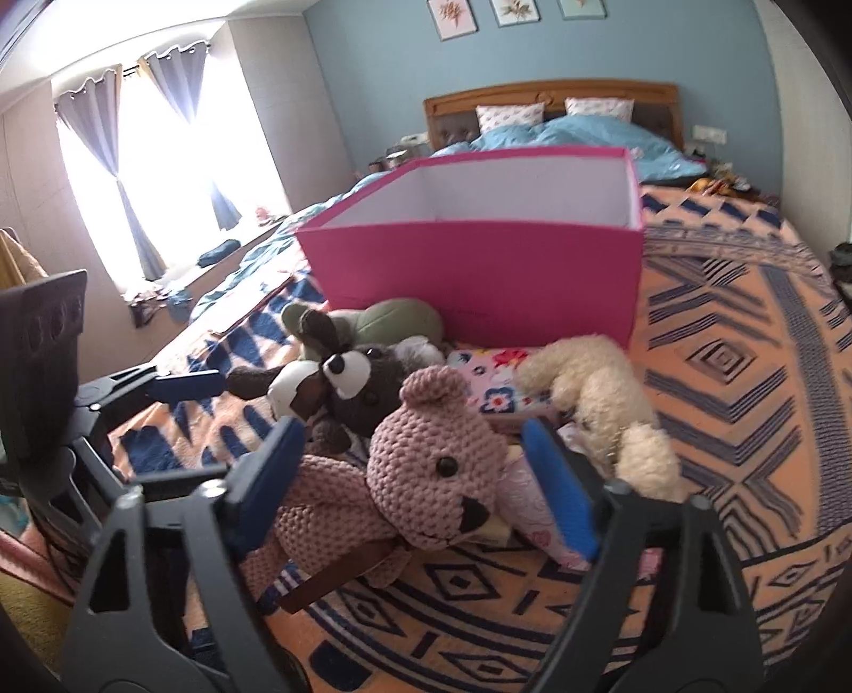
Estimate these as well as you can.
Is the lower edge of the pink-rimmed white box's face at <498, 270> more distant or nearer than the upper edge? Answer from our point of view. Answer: more distant
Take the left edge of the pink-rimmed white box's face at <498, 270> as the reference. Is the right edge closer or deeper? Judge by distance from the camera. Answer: closer
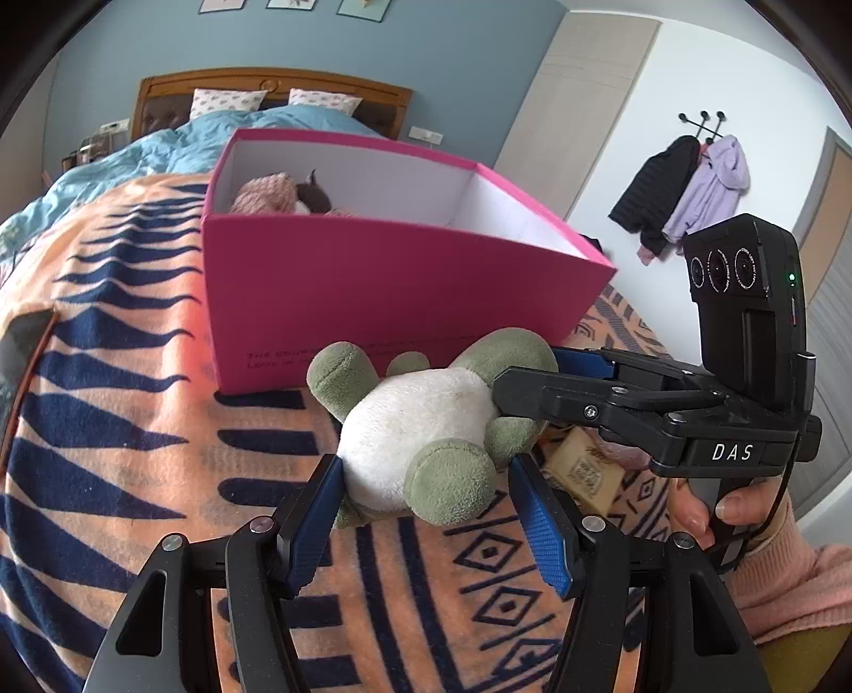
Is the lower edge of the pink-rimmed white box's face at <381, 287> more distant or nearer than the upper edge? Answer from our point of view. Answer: more distant
